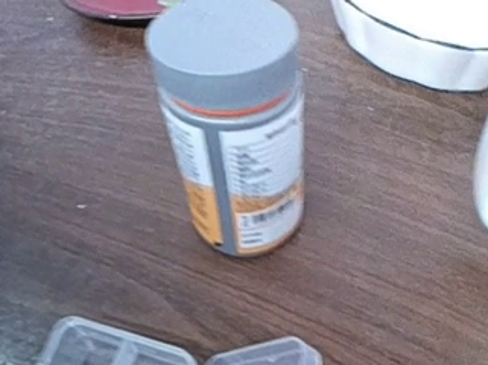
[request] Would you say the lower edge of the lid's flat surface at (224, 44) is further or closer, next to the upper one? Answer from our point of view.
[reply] closer
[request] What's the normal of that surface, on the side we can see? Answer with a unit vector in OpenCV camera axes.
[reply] x=-0.06, y=-0.62, z=-0.78
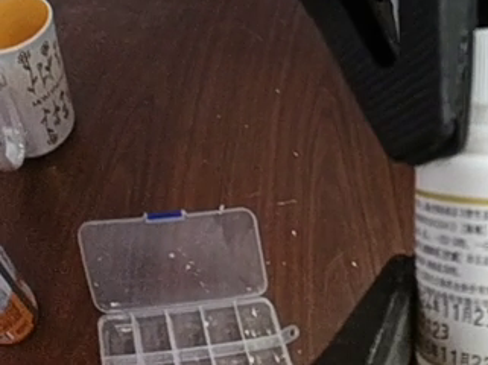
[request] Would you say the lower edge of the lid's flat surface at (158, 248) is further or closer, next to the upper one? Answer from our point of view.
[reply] further
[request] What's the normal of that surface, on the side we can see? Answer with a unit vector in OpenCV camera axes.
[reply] x=0.12, y=0.43, z=-0.89
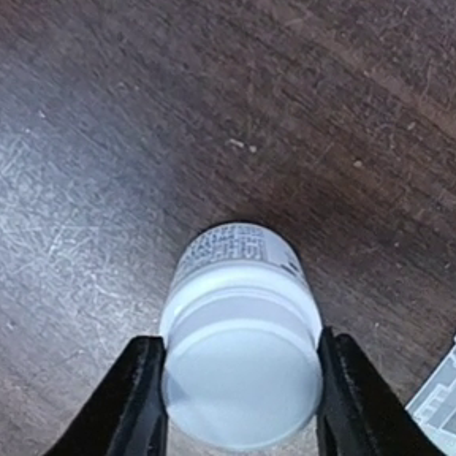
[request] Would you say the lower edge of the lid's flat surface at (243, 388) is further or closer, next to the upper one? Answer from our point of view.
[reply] further
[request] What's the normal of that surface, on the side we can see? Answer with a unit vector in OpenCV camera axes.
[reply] x=0.02, y=0.21, z=-0.98
